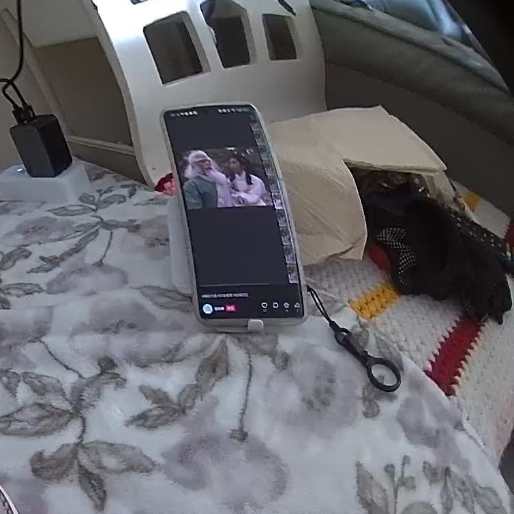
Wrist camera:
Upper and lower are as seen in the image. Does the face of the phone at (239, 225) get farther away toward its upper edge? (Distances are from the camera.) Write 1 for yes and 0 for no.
1
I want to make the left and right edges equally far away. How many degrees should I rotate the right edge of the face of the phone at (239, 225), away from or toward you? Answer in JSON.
{"turn": "toward", "degrees": 4}
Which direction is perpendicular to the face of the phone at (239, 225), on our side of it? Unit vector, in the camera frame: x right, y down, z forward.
[0.12, -0.28, -0.95]
